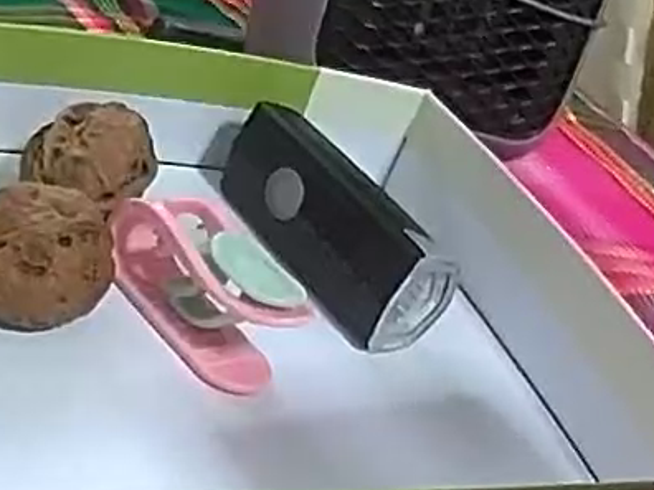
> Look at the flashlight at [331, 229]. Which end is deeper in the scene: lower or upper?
the upper end
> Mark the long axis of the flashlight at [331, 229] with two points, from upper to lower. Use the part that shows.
[235, 124] and [422, 337]
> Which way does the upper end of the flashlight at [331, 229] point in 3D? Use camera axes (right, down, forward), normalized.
(-0.55, -0.65, 0.52)
